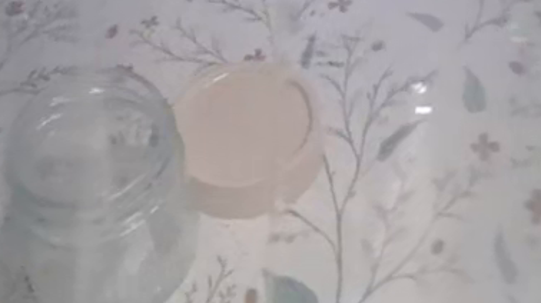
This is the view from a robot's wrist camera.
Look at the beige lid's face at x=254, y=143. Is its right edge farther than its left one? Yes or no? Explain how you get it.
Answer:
Normal (right, down, forward): (0.17, 0.14, -0.98)
Result: yes
